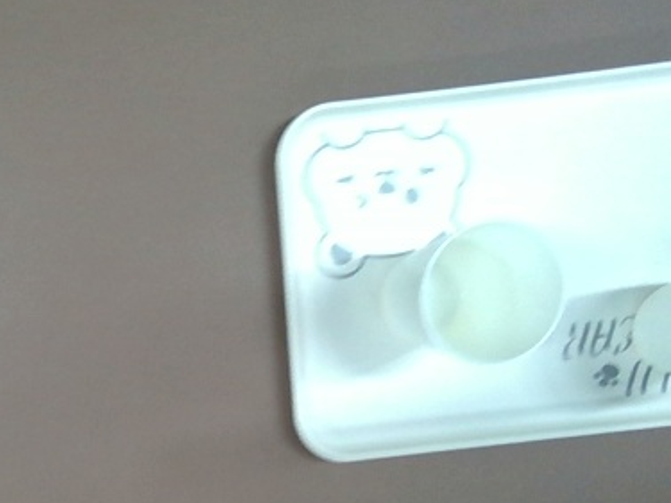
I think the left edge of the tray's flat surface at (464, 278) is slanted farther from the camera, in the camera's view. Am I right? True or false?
False.
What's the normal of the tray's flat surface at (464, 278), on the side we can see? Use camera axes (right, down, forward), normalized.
x=0.31, y=-0.08, z=-0.95
